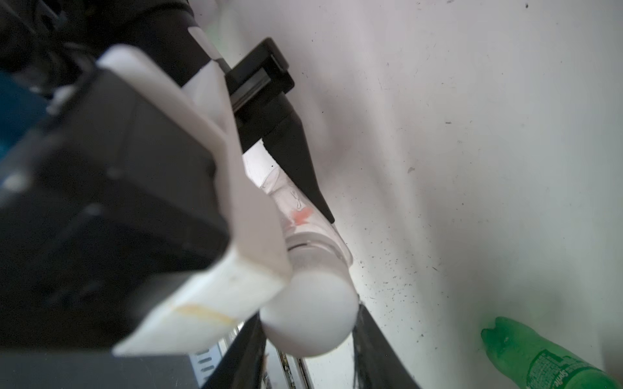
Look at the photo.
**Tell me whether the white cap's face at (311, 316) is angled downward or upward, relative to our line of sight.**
Down.

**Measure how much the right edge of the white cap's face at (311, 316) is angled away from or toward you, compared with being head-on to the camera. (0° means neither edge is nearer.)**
6° away.

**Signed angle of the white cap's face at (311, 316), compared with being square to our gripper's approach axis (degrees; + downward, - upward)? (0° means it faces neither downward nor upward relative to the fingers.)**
-13

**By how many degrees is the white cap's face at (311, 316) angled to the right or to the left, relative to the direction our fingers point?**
5° right.

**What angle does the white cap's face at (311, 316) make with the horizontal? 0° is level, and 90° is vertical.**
14°.

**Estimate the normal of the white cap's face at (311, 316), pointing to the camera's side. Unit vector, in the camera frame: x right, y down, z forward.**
[0.09, 0.25, -0.96]

